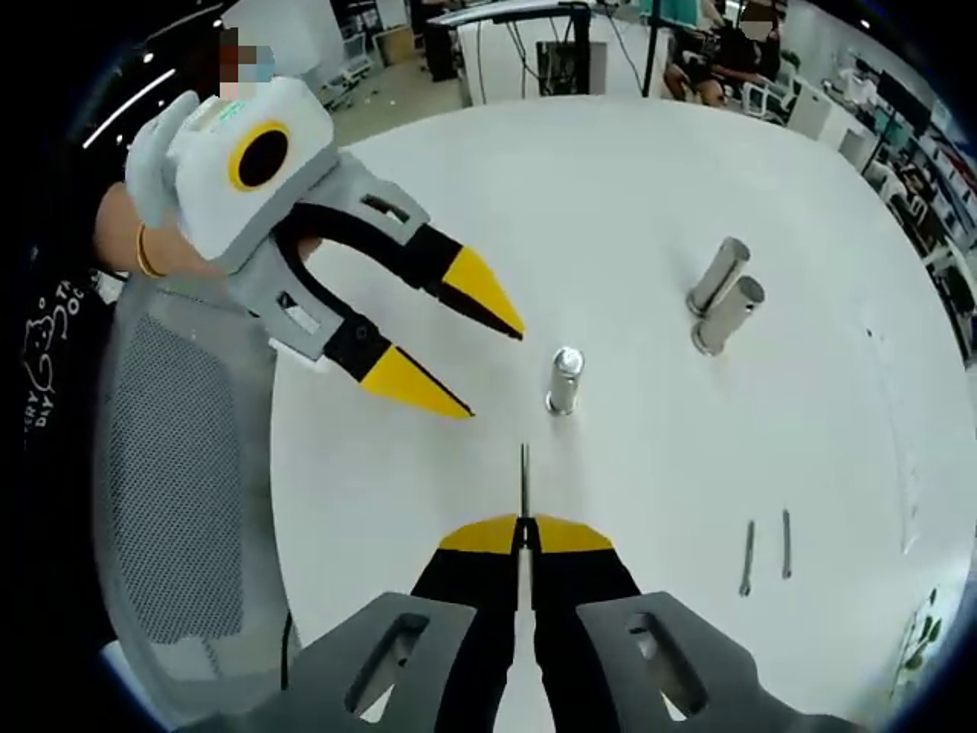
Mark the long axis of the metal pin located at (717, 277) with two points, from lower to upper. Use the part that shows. (691, 311) and (742, 243)
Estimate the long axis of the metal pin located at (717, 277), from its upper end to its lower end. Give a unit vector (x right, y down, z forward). x=0.11, y=0.37, z=0.92
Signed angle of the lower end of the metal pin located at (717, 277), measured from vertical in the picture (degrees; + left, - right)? 37
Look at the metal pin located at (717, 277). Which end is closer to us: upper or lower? Upper.
